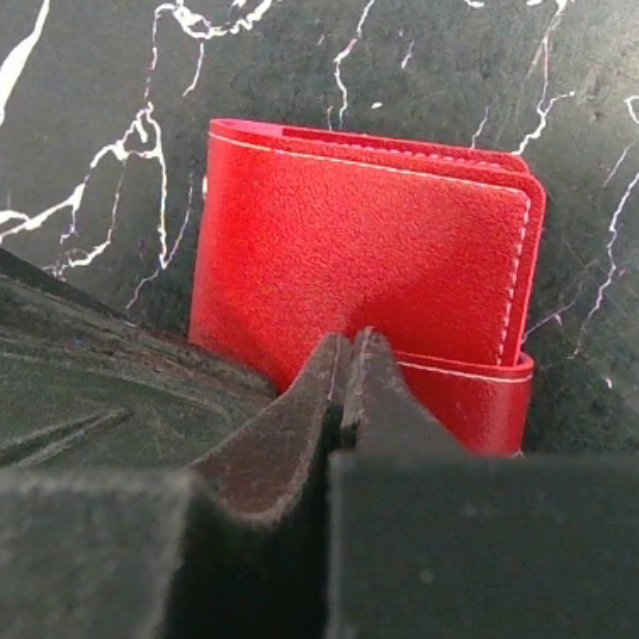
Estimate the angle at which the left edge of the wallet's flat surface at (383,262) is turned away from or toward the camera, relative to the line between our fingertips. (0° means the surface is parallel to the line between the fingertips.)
away by 17 degrees

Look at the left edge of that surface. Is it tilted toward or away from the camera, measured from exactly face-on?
away

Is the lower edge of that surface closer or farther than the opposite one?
farther

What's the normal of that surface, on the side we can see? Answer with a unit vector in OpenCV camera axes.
(-0.36, 0.32, -0.87)

